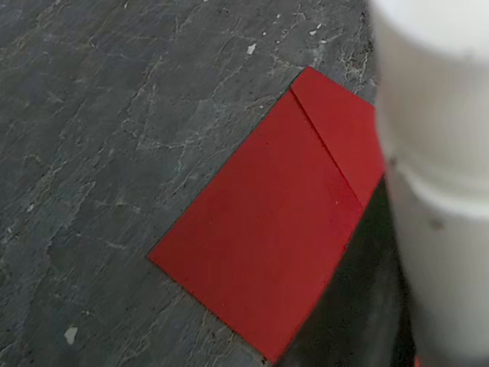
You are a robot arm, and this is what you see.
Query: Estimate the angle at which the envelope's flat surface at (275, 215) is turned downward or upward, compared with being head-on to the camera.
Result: up by 18 deg
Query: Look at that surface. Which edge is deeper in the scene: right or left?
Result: left
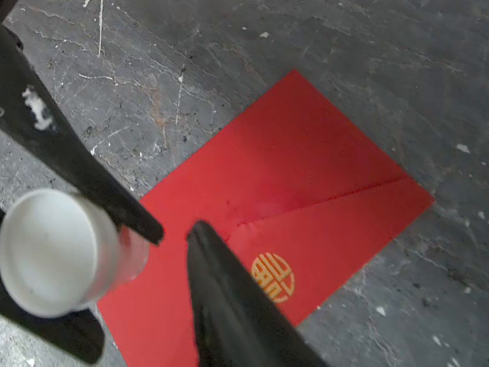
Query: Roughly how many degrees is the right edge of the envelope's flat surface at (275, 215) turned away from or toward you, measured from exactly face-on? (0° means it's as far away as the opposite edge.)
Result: away by 7 deg
